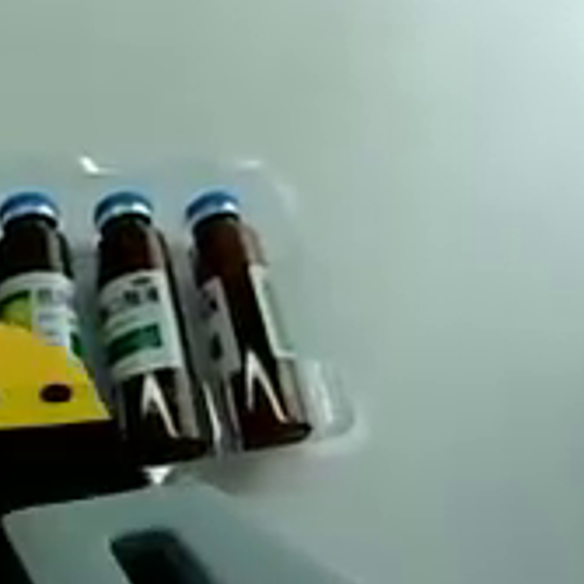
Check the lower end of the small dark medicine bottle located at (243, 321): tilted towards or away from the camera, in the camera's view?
towards the camera
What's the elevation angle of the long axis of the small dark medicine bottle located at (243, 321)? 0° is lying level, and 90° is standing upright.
3 degrees
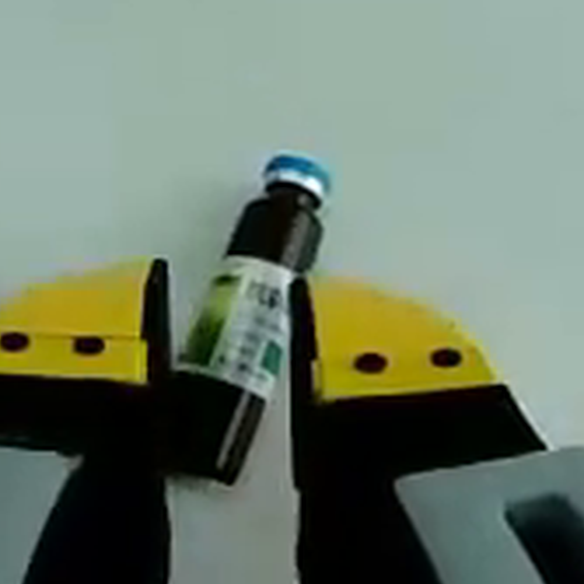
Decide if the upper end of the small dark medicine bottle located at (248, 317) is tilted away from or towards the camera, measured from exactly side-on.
away from the camera
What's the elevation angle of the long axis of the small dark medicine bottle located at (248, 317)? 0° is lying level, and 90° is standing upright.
0 degrees
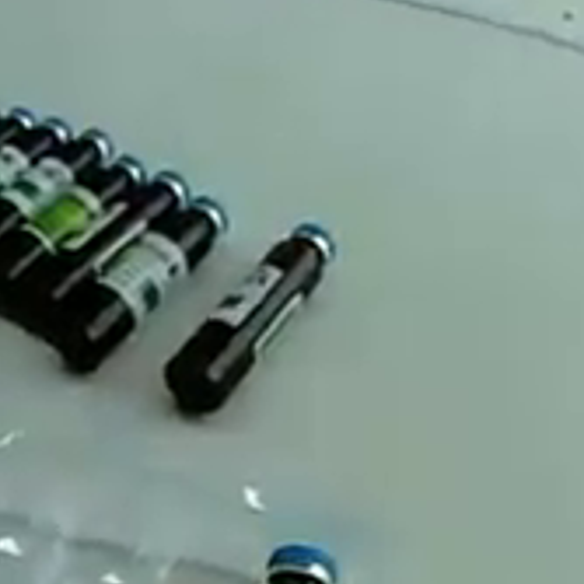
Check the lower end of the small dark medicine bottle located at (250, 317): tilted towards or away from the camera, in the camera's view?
towards the camera
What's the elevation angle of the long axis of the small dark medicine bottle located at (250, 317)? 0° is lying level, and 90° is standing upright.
3 degrees
